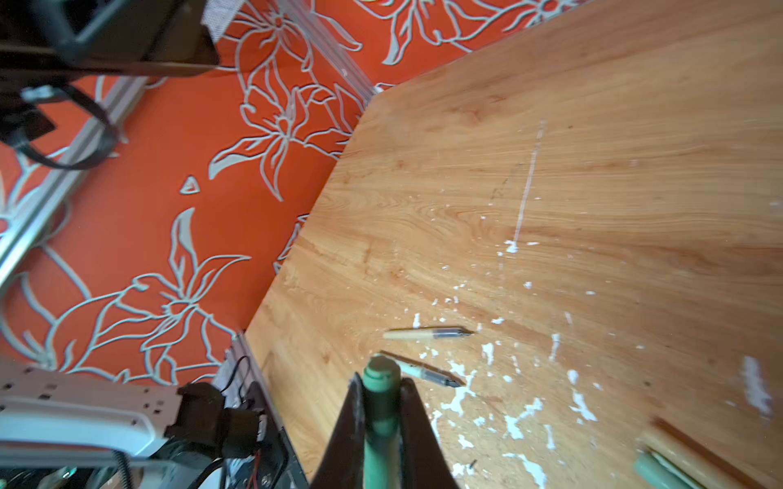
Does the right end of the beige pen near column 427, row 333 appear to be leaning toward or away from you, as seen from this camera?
toward

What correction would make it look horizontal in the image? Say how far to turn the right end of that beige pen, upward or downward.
turn it 2 degrees down

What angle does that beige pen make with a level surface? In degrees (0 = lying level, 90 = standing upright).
1 degree

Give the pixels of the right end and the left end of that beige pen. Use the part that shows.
column 472, row 331 and column 383, row 335

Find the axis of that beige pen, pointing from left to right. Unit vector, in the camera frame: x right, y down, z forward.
x=0.74, y=-0.23, z=-0.63

